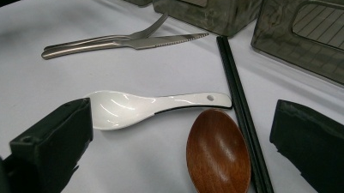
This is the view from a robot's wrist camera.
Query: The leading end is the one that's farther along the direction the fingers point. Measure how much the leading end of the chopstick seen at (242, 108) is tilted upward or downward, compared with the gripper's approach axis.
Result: up by 31°
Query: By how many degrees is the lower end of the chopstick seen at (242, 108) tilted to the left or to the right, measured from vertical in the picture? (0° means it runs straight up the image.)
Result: right by 16°
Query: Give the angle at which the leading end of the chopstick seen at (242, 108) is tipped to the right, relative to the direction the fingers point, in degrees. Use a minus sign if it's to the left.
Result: 3
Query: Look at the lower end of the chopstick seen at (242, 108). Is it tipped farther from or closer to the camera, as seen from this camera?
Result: closer
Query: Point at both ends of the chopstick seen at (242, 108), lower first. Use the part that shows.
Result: (265, 192) and (221, 35)
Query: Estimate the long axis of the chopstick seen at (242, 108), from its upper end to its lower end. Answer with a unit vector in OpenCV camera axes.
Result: [-0.01, 0.77, -0.63]
